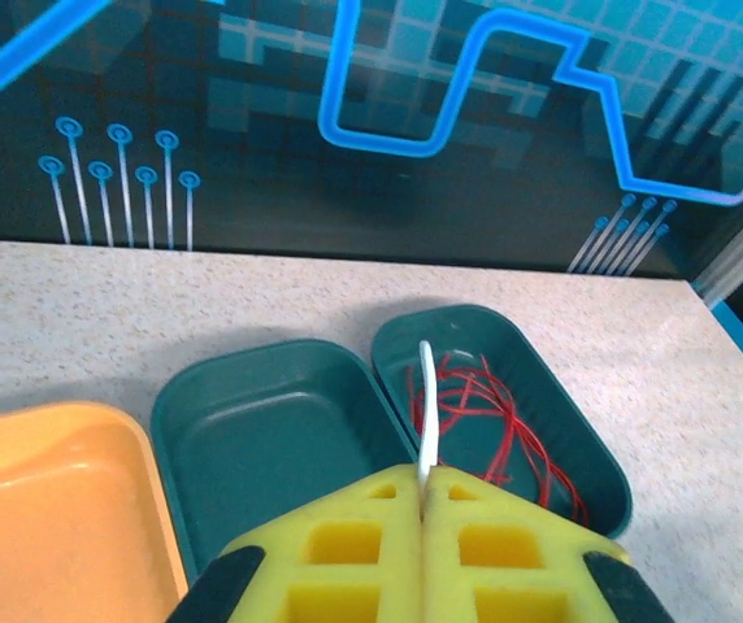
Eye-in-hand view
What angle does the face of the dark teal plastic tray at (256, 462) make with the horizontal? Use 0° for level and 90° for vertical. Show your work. Normal (right, down, forward): (0.25, -0.64, -0.73)
Up: (0.24, -0.67, -0.71)
Result: 2°
